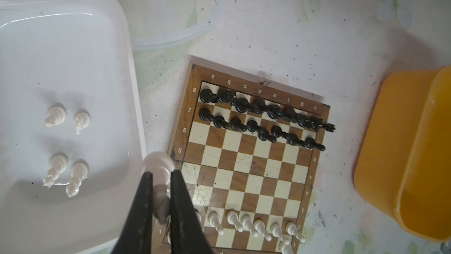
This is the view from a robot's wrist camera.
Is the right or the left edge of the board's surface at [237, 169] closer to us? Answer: Left.
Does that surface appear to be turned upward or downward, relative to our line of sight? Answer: Down.
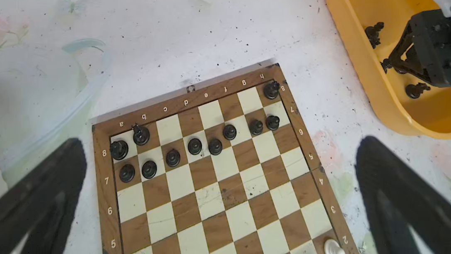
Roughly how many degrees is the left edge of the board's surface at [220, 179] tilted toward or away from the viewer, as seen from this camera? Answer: Toward by 5 degrees.
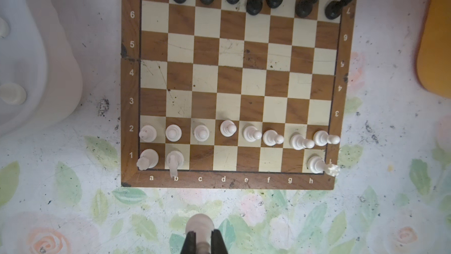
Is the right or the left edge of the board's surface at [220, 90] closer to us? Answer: Left.
